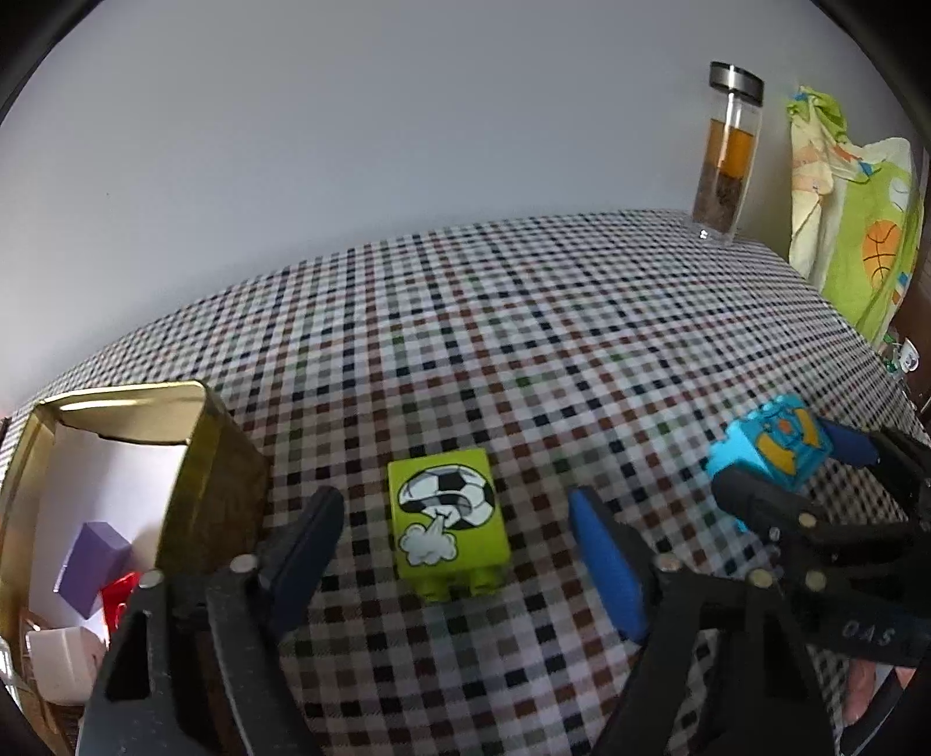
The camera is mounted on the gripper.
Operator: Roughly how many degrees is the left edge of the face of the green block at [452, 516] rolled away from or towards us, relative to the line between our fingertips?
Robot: 3° away from us
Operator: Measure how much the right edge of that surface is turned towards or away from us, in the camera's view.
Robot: 3° towards us
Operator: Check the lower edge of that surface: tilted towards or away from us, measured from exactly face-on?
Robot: towards us
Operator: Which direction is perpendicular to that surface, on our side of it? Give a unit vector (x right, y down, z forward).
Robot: (-0.02, -0.67, -0.74)
